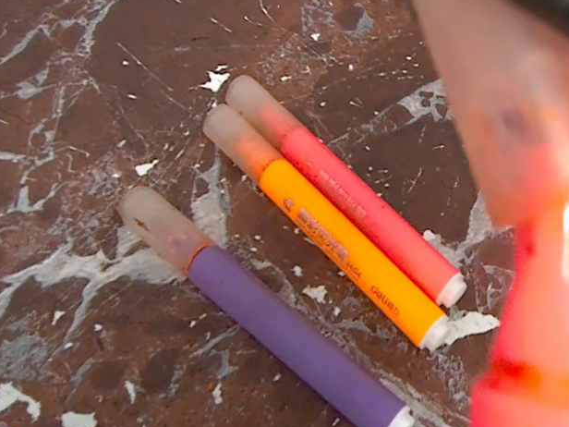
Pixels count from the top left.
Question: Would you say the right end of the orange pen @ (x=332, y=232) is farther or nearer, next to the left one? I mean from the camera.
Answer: nearer

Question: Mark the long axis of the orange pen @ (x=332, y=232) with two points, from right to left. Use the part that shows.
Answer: (x=444, y=343) and (x=210, y=111)

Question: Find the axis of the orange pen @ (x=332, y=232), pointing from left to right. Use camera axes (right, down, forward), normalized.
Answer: (0.63, 0.64, -0.43)

